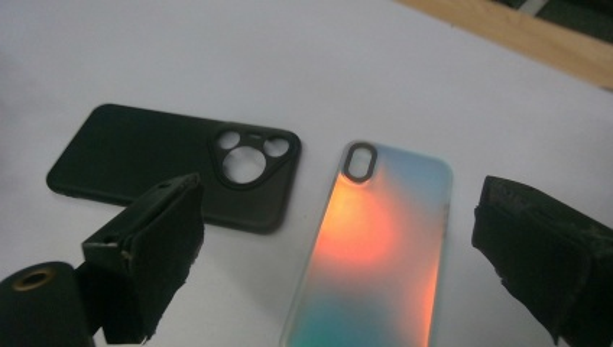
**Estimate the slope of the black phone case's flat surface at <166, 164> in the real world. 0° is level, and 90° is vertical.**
1°

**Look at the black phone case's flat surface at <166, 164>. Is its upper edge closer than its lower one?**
no

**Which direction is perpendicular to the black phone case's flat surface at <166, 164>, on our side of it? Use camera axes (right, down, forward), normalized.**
[-0.03, -0.48, -0.87]

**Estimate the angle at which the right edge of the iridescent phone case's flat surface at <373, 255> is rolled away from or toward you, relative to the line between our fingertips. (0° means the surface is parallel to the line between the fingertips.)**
toward by 2°

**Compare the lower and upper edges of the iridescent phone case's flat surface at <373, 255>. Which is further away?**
upper

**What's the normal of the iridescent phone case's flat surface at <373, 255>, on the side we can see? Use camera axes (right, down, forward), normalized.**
[-0.02, -0.49, -0.87]

